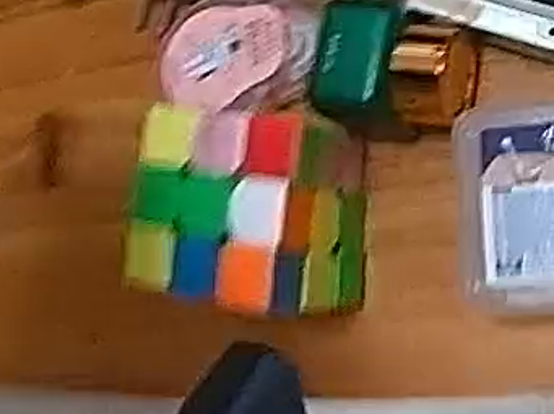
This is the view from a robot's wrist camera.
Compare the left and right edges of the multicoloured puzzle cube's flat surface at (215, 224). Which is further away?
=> the left edge
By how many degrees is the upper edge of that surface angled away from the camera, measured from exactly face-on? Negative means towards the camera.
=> 4
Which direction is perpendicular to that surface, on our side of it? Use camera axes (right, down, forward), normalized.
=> [-0.48, -0.08, -0.87]
